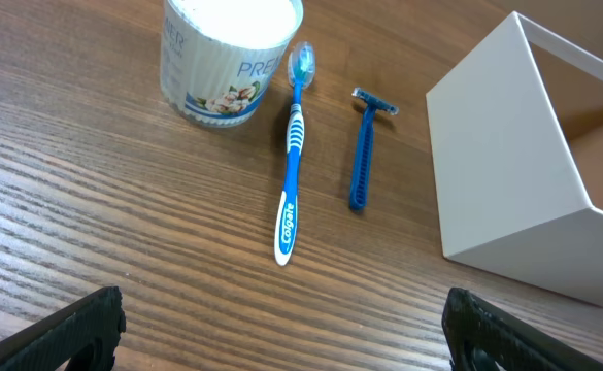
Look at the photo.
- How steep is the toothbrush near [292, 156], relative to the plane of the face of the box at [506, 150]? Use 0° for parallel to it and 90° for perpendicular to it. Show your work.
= Ends: lower [283, 265]; upper [302, 42]
Axis, upper to lower (right, down, forward): x=-0.06, y=0.87, z=-0.49
Other normal: x=-0.91, y=-0.30, z=-0.28
Result: 4°
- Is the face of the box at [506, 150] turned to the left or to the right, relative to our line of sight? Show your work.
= Normal (right, down, forward): x=-0.91, y=-0.30, z=-0.28
Result: left
